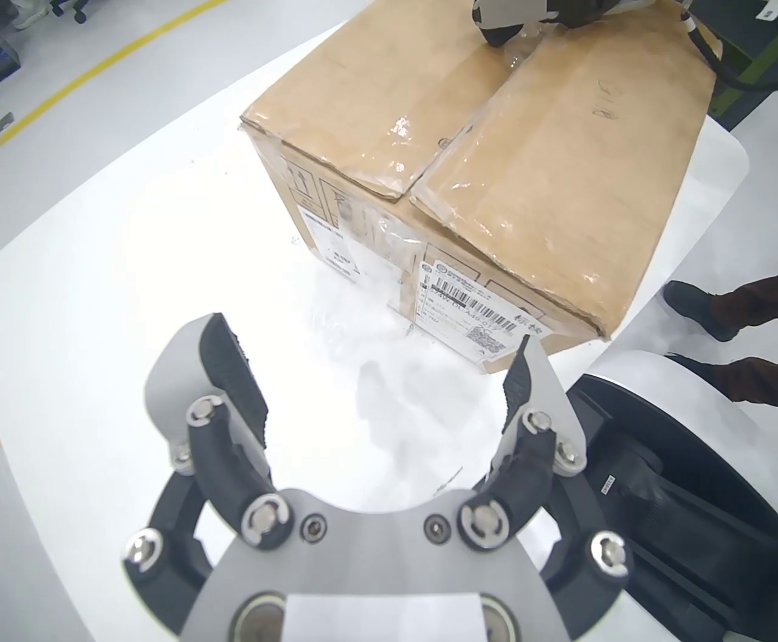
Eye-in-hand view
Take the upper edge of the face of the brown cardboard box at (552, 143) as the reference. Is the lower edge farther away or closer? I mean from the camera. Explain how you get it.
Normal (right, down, forward): (-0.02, -0.29, -0.96)
Result: closer
